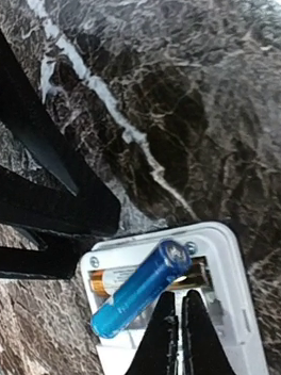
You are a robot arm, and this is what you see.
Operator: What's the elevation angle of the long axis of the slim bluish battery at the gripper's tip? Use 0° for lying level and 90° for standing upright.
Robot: 11 degrees
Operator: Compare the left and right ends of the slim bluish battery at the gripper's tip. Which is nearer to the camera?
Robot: The right end
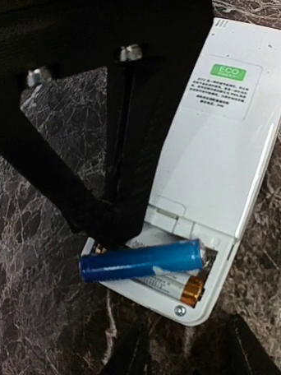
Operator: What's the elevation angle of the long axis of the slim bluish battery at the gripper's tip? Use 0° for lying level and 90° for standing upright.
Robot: 3 degrees
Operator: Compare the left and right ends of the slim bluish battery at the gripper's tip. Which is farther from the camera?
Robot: The left end
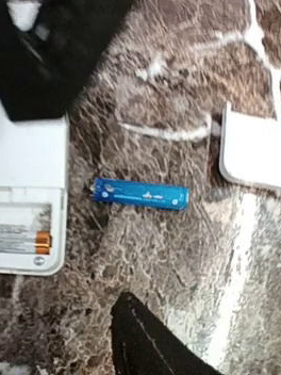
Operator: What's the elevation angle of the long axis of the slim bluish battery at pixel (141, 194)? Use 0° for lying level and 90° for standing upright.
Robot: 5 degrees
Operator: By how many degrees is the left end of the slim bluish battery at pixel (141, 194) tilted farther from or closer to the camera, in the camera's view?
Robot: 1 degree closer to the camera
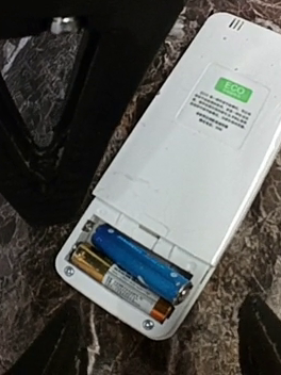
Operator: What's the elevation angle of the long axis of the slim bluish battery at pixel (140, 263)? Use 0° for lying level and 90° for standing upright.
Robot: 9 degrees
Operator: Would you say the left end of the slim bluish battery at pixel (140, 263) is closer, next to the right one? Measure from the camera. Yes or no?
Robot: No
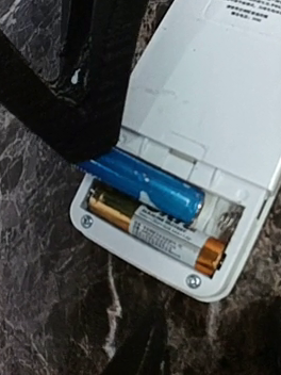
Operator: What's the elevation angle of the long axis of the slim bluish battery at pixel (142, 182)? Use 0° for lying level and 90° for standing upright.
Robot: 5 degrees
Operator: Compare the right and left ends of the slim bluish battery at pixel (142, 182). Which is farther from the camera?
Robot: The left end
